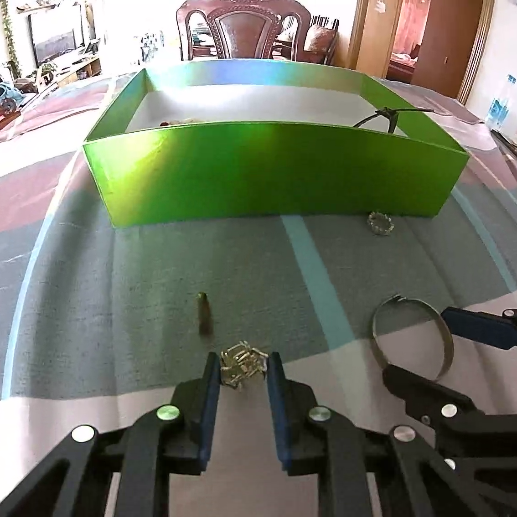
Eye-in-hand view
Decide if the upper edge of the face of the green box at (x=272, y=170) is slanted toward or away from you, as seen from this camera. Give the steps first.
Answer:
Normal (right, down, forward): (0.15, 0.79, -0.59)
Result: Toward.
